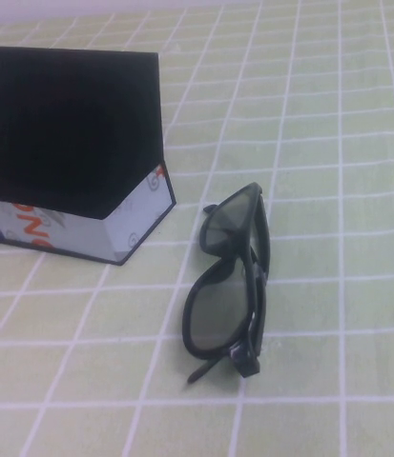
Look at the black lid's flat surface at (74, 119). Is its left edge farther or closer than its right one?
Farther
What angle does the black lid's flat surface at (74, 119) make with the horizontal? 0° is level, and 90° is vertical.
52°
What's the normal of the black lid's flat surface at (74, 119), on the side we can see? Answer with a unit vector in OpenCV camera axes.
(-0.41, 0.04, -0.91)
